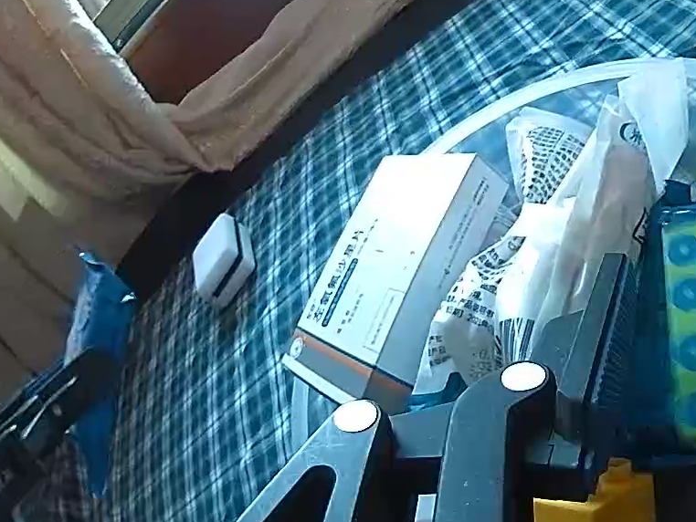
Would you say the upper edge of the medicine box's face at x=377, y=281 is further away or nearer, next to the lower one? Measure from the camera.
further away
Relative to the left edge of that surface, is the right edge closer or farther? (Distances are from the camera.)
closer
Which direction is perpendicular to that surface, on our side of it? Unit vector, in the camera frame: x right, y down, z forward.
(-0.73, -0.50, -0.46)
